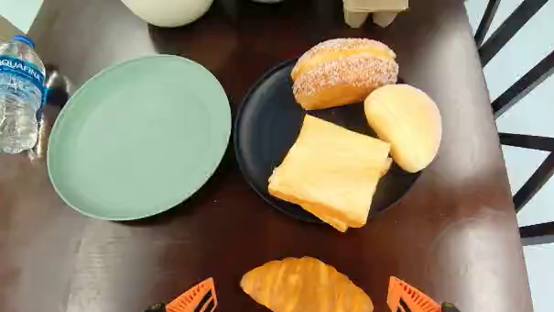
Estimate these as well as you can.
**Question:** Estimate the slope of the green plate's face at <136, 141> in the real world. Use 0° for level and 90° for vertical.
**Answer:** 1 degree

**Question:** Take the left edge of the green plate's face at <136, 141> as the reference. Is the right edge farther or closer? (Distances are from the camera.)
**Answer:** Closer

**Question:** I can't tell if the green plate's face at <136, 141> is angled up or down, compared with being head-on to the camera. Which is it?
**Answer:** Up

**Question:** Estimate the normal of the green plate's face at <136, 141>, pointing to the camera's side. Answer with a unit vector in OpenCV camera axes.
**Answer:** x=-0.13, y=-0.50, z=-0.86

